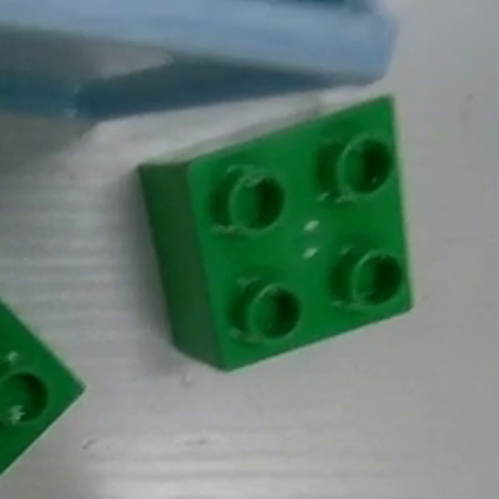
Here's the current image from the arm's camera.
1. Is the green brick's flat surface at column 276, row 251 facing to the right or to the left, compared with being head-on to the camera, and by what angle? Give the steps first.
Normal (right, down, forward): (0.39, 0.09, -0.92)
Result: 25° to the right
